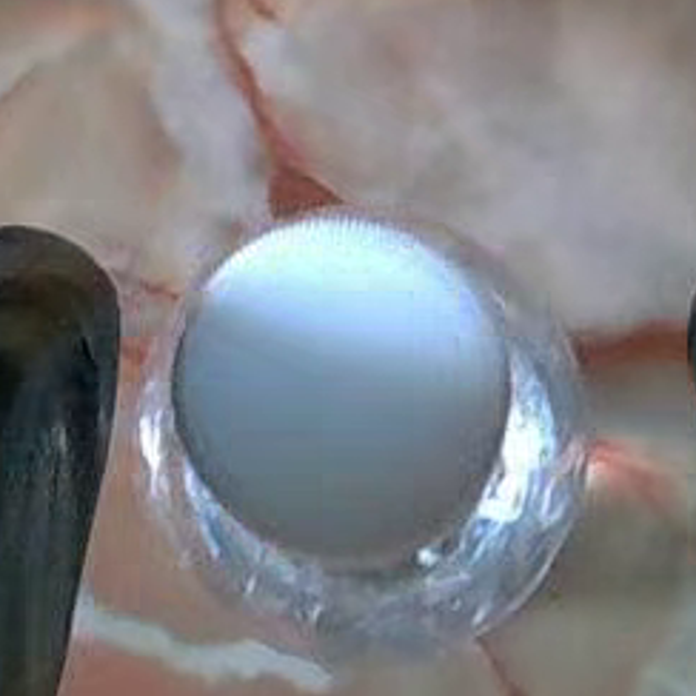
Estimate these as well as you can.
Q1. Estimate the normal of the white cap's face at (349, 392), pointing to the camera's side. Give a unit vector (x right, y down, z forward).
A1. (-0.12, -0.11, -0.99)

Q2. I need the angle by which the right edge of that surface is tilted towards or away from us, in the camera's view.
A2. 7 degrees towards

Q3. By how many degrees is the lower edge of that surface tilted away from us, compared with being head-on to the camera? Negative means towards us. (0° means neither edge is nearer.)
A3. -4

